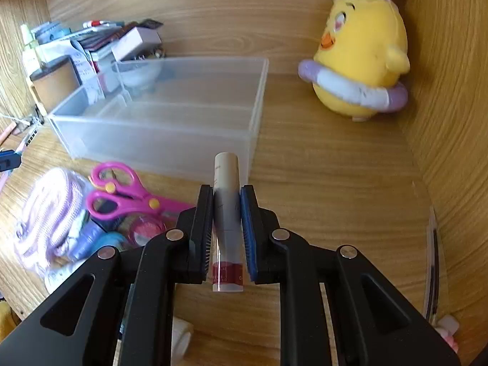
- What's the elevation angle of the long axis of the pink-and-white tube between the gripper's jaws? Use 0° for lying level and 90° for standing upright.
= 8 degrees.
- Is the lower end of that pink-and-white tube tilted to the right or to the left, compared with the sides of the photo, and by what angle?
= To the right by 1 degree.
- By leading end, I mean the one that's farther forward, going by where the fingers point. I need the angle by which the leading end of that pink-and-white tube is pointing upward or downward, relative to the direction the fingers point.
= Upward by 34 degrees.
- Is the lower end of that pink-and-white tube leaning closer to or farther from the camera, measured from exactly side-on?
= Closer to the camera.
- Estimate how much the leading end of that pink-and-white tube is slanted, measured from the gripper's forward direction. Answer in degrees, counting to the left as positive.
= 1
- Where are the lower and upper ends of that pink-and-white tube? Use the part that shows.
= (229, 291) and (225, 152)
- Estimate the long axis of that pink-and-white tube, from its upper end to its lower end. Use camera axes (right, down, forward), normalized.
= [0.07, 0.87, -0.50]
